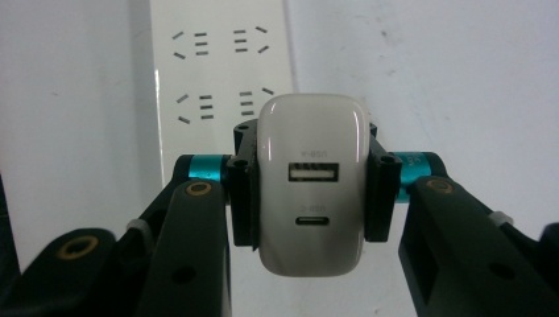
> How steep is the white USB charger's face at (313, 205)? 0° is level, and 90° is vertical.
15°
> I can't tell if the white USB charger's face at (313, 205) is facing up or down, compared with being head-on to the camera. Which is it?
down
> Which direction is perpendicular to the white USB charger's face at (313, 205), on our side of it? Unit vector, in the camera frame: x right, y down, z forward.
x=-0.03, y=0.14, z=-0.99
